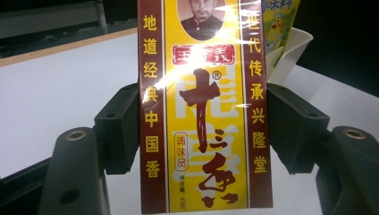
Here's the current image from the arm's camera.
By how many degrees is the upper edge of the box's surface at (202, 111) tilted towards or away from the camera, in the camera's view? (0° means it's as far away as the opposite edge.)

2° away

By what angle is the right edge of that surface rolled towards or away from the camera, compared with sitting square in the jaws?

3° away

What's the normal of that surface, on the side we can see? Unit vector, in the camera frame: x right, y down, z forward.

x=0.06, y=-0.06, z=-1.00

